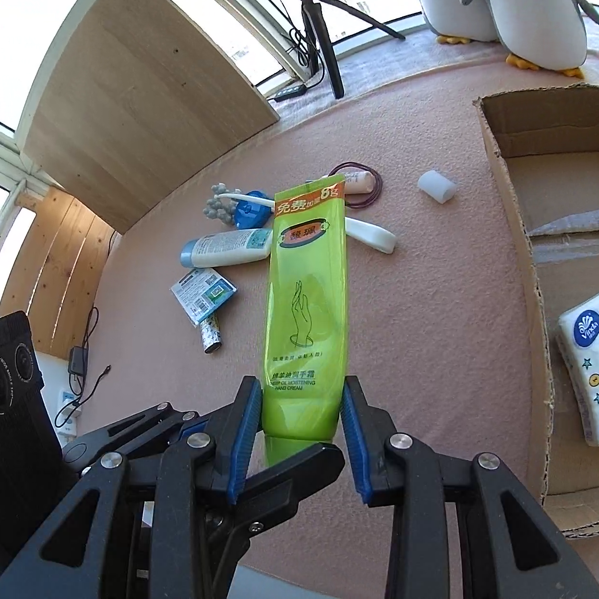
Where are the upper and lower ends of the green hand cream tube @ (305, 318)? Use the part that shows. (311, 169) and (297, 468)
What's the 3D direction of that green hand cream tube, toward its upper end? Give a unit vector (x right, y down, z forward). (0.05, -0.94, 0.33)
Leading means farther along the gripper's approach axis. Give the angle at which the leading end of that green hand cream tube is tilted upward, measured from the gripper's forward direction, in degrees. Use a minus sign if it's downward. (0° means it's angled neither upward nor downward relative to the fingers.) 58
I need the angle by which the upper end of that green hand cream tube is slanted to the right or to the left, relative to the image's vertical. to the right by 3°
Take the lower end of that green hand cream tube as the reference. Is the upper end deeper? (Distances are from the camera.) yes
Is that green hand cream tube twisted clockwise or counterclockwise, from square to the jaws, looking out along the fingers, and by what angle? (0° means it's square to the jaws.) clockwise by 3°
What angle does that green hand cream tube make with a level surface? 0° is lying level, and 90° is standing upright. 3°
